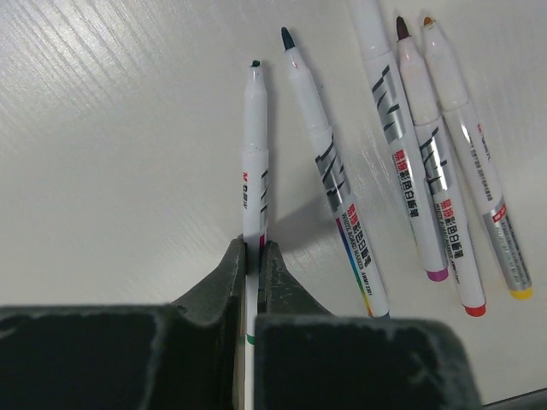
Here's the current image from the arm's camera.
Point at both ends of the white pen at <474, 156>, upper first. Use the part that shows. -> <425, 18> and <524, 299>
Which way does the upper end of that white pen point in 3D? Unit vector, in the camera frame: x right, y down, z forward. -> [-0.50, -0.80, -0.33]
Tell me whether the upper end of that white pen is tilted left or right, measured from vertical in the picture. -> Left.
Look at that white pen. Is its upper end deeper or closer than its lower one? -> Closer.
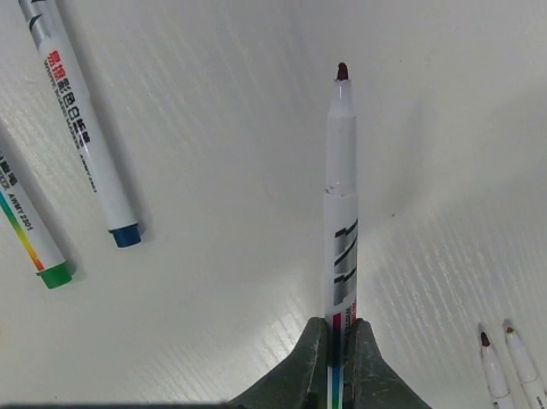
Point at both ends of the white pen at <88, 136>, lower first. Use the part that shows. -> <128, 246> and <36, 0>
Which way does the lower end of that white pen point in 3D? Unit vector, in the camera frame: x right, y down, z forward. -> [0.23, 0.97, 0.12]
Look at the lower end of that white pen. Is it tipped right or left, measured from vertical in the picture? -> Right.
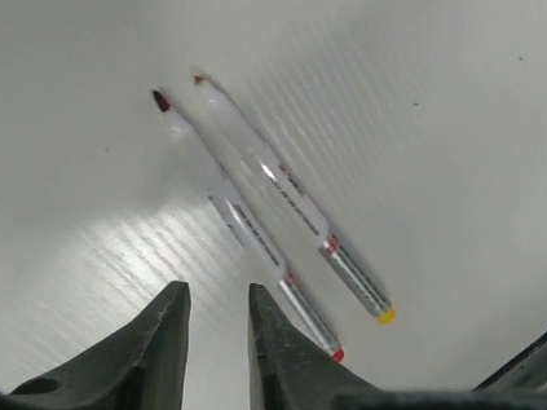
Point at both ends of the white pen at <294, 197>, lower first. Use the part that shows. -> <390, 323> and <199, 73>
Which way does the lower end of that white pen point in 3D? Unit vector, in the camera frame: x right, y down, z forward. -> [0.55, 0.68, 0.48]
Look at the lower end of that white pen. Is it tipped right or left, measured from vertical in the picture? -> Right.
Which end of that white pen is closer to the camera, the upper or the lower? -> Upper.
